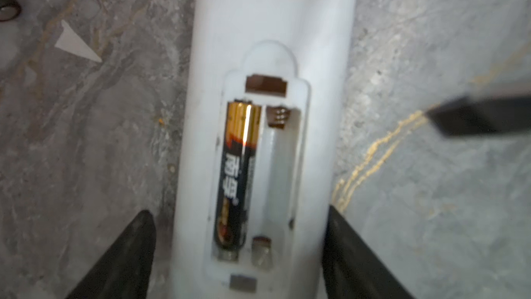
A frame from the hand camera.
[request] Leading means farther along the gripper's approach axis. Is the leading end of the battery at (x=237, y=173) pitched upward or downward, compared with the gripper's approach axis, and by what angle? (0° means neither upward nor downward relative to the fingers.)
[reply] 65° up
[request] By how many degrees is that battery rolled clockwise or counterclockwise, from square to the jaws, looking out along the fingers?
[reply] 8° CW
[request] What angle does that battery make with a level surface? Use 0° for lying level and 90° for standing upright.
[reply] 2°
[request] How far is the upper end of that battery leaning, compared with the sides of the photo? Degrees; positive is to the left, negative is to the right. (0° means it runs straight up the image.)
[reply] -6
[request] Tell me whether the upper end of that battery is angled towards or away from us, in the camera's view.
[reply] towards
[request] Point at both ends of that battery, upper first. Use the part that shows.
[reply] (x=245, y=101) and (x=227, y=260)
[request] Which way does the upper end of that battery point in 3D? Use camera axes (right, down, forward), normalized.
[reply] [0.13, -0.95, -0.28]
